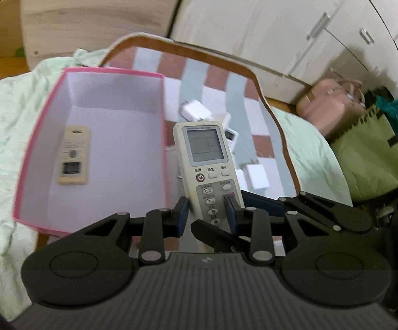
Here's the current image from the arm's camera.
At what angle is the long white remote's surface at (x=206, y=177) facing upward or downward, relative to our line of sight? upward by 10°
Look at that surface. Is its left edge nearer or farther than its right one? nearer
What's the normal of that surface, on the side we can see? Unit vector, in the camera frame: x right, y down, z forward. [0.15, -0.23, -0.96]
